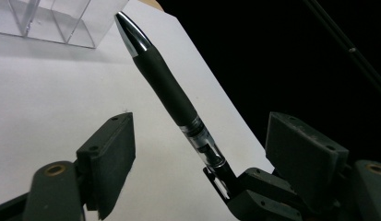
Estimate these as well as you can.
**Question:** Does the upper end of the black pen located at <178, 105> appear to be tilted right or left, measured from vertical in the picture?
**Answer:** left

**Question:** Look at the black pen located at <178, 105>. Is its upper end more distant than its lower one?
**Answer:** no

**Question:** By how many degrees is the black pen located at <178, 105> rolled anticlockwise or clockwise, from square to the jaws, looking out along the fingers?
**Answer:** 29 deg anticlockwise

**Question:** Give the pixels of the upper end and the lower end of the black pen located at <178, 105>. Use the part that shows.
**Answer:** <118, 12> and <236, 194>

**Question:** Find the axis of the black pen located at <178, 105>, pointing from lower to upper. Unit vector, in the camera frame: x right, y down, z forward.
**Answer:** x=-0.46, y=-0.74, z=-0.49

